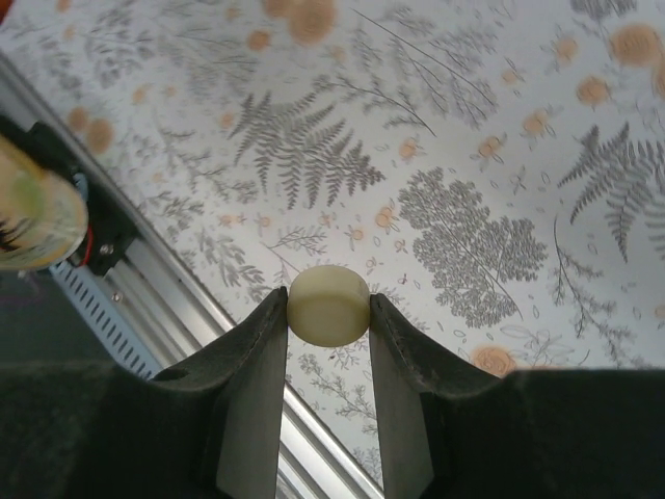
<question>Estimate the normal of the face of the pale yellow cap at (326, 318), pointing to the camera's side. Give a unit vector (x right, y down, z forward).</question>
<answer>(0.00, 0.50, -0.87)</answer>
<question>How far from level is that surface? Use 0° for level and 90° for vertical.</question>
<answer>37 deg.</answer>
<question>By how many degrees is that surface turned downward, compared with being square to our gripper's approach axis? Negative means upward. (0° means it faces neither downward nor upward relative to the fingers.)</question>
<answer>-20</answer>
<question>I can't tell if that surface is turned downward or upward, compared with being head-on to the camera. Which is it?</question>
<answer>Down.</answer>
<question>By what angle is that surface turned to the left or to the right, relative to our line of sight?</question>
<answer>1 deg left.</answer>
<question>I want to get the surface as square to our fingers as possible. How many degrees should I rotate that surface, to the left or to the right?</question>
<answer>0 deg.</answer>
